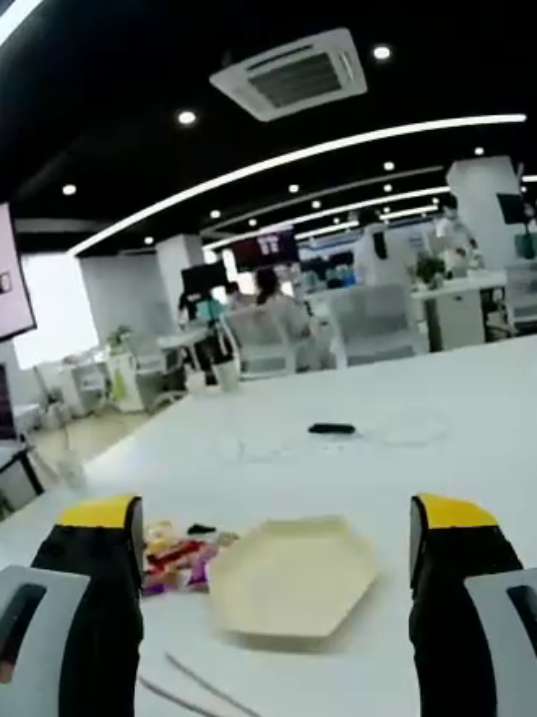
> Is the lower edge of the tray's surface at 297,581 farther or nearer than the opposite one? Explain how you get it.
Normal (right, down, forward): x=-0.25, y=-0.95, z=-0.20
Result: Nearer
